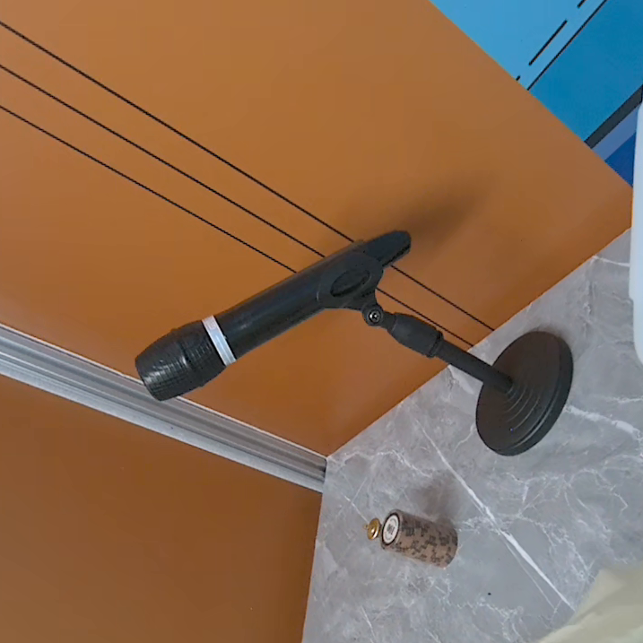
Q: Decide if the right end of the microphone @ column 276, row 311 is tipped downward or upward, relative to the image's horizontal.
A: up
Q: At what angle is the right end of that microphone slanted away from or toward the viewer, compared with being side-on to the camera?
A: away by 5 deg
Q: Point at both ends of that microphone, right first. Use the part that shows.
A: column 411, row 241 and column 141, row 381
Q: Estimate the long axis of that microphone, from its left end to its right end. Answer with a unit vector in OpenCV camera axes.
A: [0.89, -0.43, 0.13]
